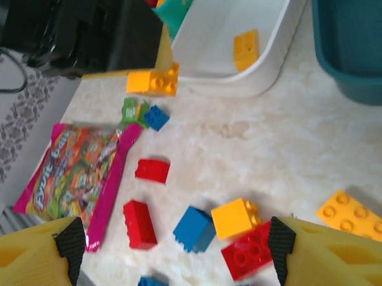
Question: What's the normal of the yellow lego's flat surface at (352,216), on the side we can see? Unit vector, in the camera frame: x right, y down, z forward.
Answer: x=-0.58, y=-0.39, z=-0.72

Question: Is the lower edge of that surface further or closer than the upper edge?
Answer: closer

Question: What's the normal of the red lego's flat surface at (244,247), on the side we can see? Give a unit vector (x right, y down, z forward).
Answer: x=-0.55, y=-0.38, z=-0.74

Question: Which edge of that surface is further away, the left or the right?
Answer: the left edge

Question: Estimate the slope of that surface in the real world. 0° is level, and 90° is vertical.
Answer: 1 degree

